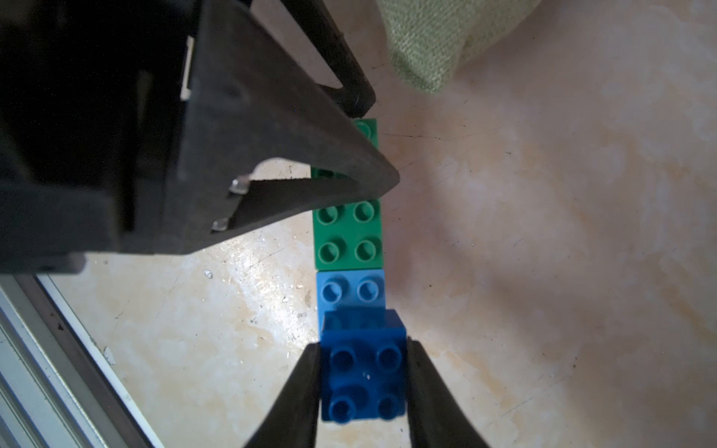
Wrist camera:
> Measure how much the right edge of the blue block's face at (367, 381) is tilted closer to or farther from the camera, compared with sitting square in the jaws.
Farther by 5°
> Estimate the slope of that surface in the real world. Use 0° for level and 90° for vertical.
10°
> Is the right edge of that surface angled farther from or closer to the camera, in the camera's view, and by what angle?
Farther by 6°
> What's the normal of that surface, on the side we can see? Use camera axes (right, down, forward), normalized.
x=0.07, y=-0.11, z=-0.99
